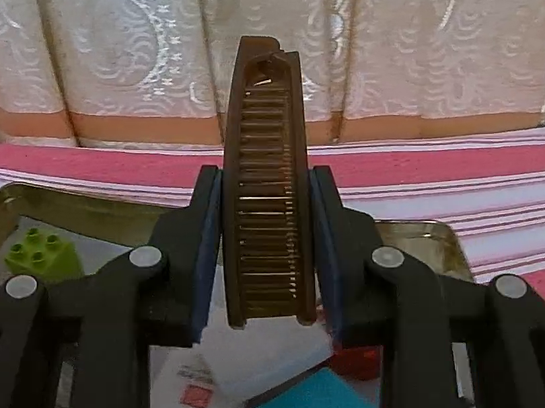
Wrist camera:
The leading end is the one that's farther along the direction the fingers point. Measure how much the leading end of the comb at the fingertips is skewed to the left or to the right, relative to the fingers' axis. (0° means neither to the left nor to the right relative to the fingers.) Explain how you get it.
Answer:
Ends: upper (267, 36); lower (266, 328)
Axis, lower to upper (right, down, forward): x=0.00, y=-0.93, z=0.36
Fingers: x=-0.03, y=-0.55, z=0.84
Result: right by 1 degree
